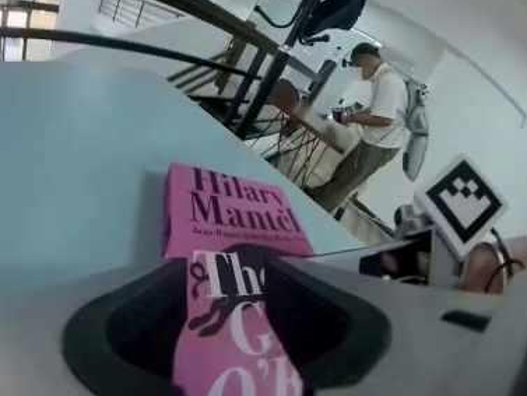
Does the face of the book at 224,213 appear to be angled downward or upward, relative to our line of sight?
Upward.
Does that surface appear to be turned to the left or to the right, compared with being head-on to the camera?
To the right.
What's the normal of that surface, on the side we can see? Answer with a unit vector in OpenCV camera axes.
x=0.49, y=-0.67, z=-0.56
